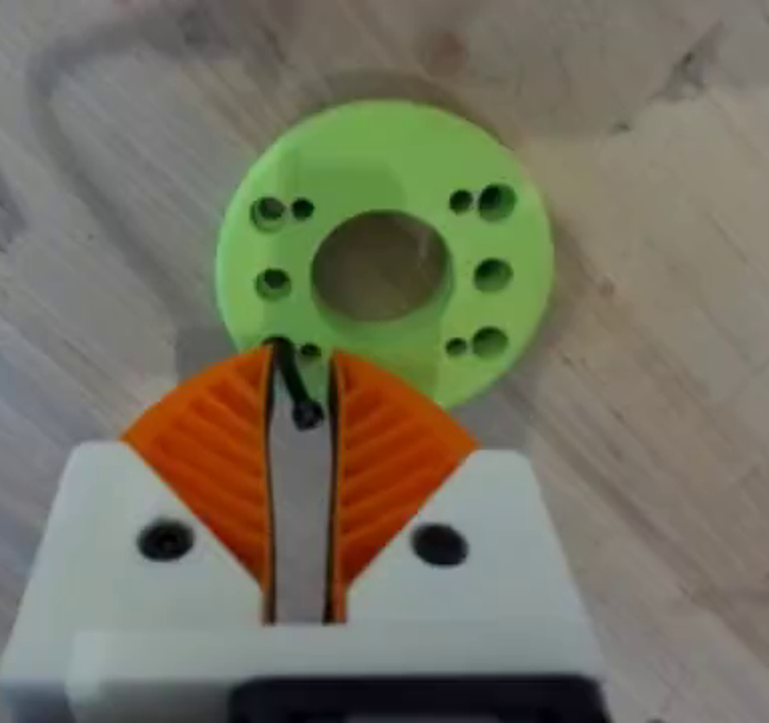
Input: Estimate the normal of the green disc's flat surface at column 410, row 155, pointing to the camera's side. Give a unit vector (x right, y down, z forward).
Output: [0.09, 0.39, -0.92]
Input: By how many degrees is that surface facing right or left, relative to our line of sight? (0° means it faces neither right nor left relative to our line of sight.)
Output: 7 degrees right
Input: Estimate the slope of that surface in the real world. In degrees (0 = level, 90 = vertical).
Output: 0 degrees
